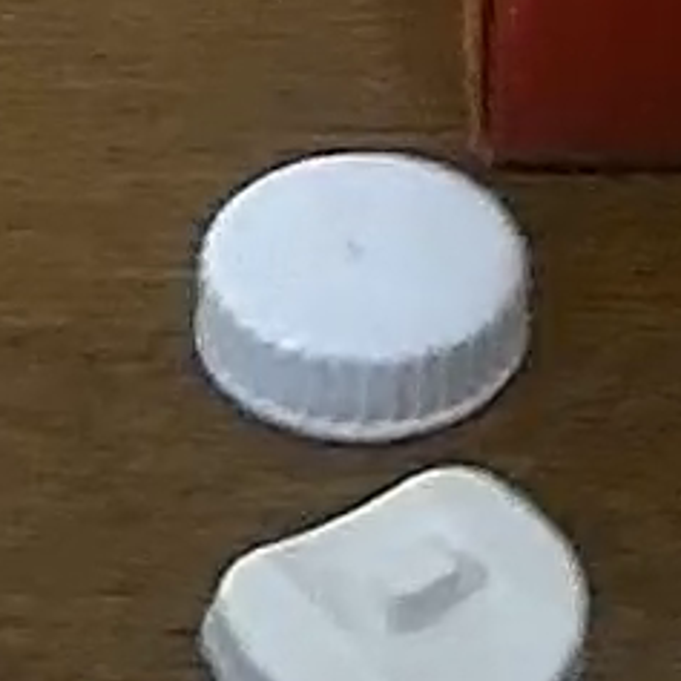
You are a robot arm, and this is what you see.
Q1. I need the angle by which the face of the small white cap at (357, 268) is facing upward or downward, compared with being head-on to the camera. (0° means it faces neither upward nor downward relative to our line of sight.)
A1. upward by 46 degrees

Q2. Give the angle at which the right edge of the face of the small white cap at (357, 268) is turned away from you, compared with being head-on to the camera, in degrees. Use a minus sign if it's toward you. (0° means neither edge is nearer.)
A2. 2

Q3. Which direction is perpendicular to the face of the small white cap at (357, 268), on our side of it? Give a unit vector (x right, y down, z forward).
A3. x=0.02, y=-0.70, z=-0.71

